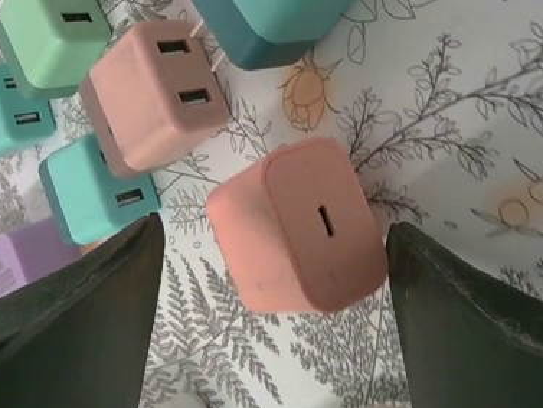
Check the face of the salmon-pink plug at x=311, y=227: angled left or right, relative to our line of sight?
Right.

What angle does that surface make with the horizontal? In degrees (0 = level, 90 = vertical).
76°.

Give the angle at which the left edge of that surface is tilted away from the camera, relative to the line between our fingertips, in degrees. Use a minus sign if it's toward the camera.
-28

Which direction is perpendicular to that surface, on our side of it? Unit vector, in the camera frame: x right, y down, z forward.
x=0.46, y=-0.13, z=-0.88

